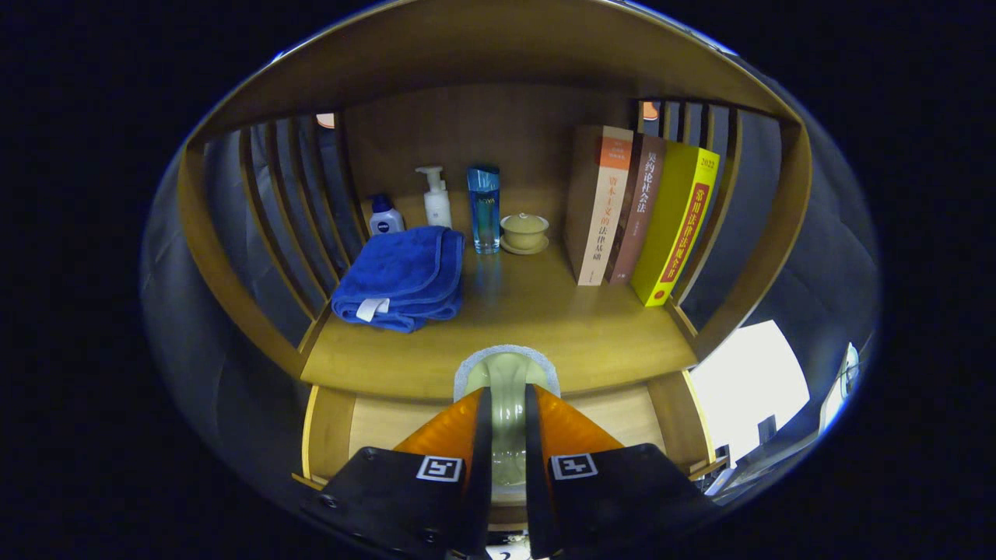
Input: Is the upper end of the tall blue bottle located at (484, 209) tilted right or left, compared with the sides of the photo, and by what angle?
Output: Left by 3°
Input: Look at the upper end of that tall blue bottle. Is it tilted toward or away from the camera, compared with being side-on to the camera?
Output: Toward
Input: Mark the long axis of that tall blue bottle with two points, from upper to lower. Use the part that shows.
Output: (482, 166) and (487, 253)
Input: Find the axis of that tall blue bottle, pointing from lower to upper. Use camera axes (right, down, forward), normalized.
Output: [-0.02, -0.73, -0.68]
